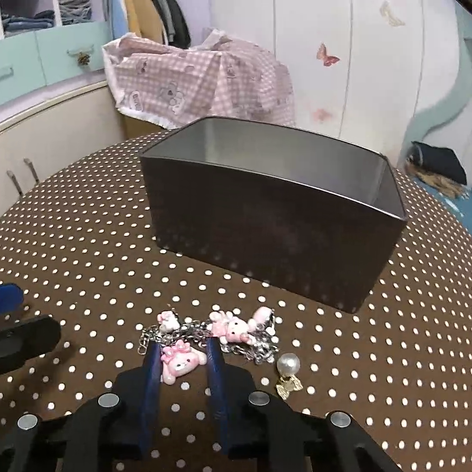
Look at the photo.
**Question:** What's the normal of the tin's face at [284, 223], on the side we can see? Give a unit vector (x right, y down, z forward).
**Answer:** [-0.36, 0.58, -0.73]

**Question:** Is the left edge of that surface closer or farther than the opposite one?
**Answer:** Farther

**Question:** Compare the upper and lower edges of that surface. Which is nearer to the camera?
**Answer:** Upper

